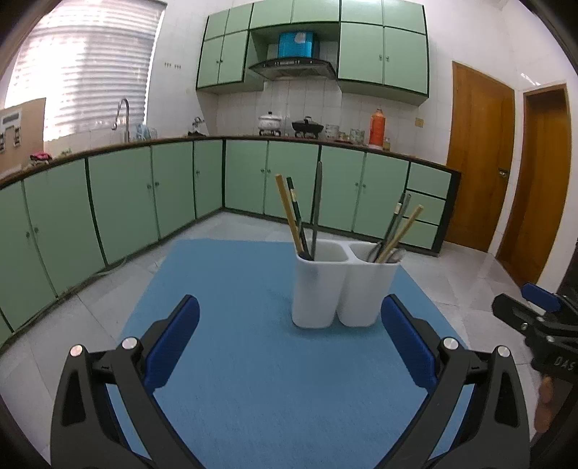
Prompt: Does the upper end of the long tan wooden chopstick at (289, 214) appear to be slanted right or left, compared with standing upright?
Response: Left

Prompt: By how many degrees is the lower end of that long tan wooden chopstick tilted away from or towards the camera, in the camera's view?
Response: Away by 27 degrees

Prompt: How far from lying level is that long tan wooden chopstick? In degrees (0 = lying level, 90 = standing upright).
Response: 70 degrees

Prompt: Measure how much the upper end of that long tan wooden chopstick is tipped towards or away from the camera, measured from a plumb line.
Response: Towards by 8 degrees

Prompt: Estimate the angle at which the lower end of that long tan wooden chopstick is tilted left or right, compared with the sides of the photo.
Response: Right by 16 degrees

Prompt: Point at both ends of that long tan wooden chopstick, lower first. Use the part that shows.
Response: (300, 254) and (277, 174)

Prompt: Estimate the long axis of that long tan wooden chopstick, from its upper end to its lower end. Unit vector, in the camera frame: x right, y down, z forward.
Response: (0.25, 0.82, 0.51)

